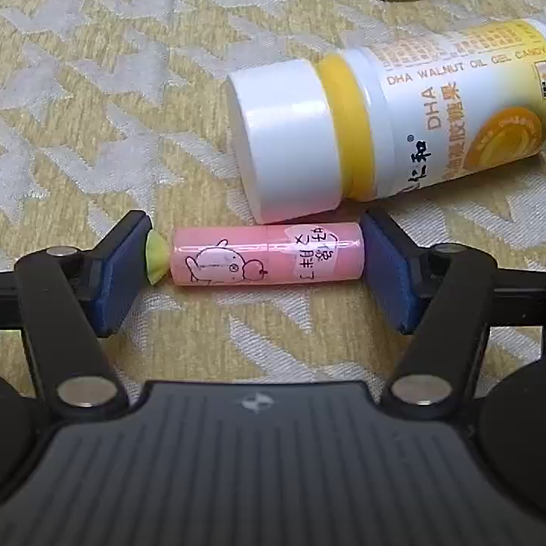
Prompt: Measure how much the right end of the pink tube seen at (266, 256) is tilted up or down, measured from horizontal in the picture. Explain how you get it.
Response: Ends: right (363, 250); left (169, 259)
Result: up by 3°

